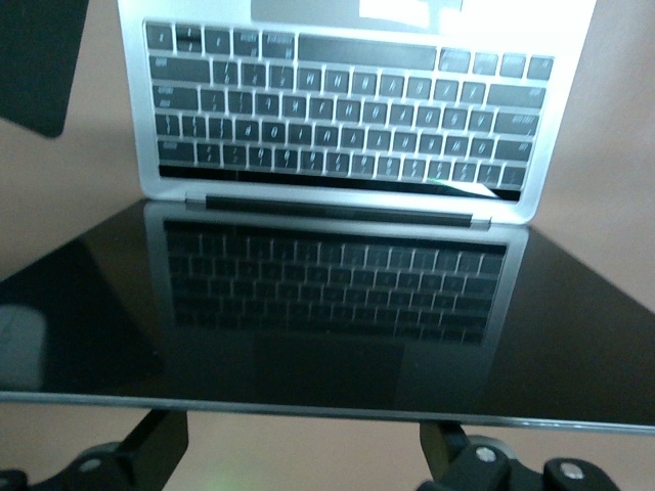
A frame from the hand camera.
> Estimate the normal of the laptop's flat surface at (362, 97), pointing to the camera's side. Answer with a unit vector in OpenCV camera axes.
x=0.00, y=0.39, z=-0.92
